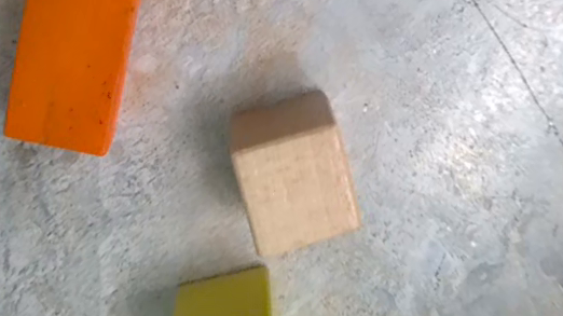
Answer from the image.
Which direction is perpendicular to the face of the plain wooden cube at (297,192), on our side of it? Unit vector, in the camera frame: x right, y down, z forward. (0.04, 0.38, -0.92)
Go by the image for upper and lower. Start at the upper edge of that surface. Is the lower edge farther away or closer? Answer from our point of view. farther away
